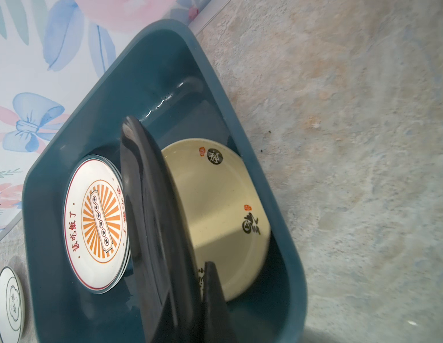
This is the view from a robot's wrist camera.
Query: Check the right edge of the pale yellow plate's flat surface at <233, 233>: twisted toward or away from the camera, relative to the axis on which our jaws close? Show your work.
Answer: Normal (right, down, forward): x=-0.47, y=-0.06, z=-0.88
Line between the fingertips: x=0.98, y=0.01, z=0.17
Result: toward the camera
